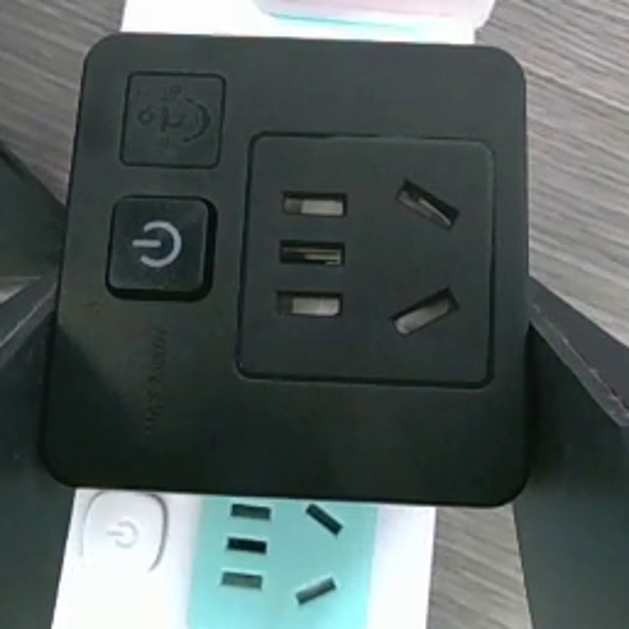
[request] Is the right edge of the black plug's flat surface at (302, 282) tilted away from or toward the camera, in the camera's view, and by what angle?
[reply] 2 deg toward the camera.
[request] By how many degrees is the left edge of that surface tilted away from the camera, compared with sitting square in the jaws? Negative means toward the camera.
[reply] 1
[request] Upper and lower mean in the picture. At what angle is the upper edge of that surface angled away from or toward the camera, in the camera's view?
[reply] 9 deg away from the camera.
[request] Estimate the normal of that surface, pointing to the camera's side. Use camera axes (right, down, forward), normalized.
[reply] x=-0.02, y=-0.12, z=-0.99
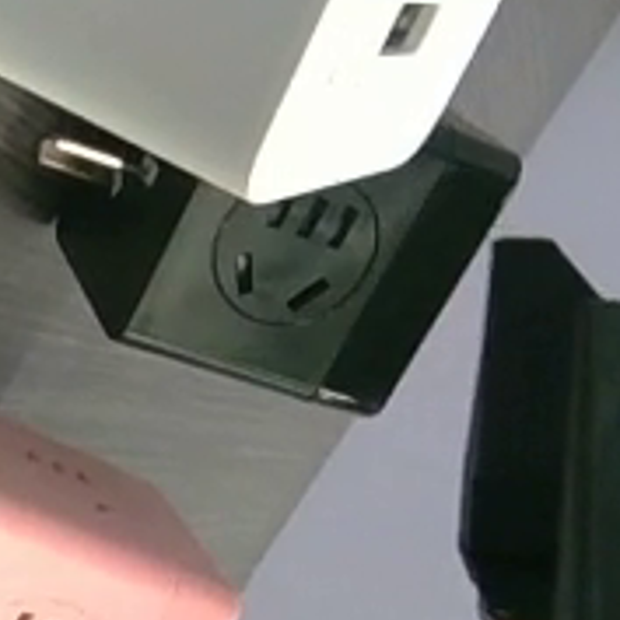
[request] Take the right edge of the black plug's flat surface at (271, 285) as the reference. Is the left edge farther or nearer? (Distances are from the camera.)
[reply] Nearer.
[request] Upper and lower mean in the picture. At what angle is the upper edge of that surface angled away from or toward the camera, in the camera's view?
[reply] 26 deg toward the camera.
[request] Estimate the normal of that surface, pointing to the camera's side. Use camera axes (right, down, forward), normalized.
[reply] x=0.34, y=0.43, z=-0.83
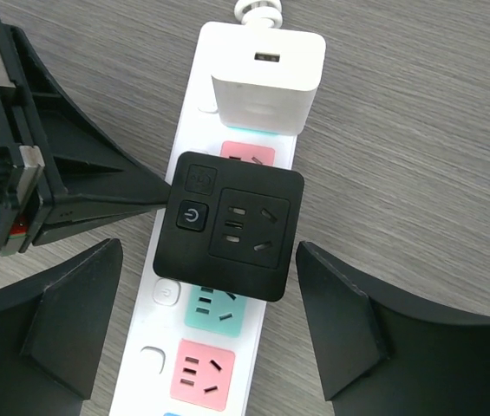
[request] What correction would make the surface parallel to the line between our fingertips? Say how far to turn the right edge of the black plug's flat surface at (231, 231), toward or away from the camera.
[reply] Turn it 5 deg away from the camera.
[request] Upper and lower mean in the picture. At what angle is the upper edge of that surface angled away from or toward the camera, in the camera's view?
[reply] 4 deg away from the camera.
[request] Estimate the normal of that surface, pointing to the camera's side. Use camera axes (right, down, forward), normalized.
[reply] x=0.00, y=-0.15, z=-0.99
